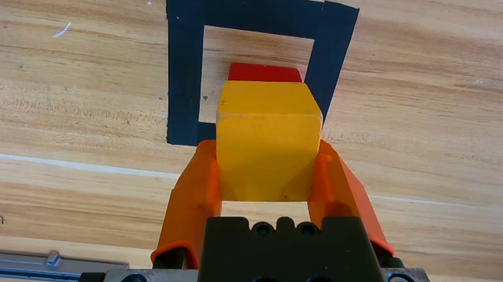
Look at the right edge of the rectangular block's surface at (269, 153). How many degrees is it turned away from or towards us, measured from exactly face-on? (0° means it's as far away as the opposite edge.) 6° away
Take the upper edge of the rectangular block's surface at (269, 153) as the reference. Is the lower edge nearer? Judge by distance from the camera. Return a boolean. false
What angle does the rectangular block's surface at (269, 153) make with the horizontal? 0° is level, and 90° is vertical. 6°
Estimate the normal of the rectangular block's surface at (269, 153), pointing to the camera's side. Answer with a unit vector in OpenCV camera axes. [0.03, 0.48, -0.88]
